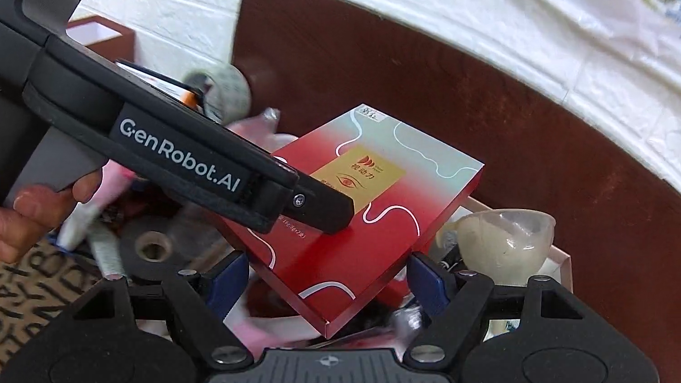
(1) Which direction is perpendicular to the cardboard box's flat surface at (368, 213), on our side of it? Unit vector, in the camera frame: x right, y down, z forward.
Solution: [0.00, -0.70, -0.72]
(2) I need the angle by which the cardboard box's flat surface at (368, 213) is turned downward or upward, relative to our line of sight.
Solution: 41 deg upward
